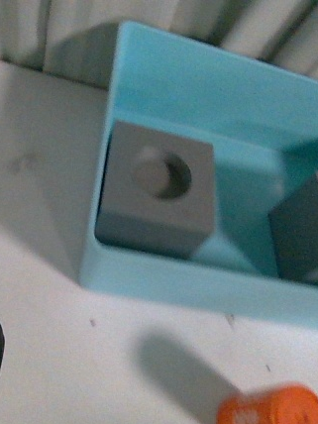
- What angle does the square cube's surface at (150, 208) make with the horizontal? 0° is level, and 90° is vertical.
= 1°
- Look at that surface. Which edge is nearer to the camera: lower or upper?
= lower
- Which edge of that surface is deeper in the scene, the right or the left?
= right
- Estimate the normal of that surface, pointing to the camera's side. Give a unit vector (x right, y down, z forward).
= [0.30, -0.49, -0.82]
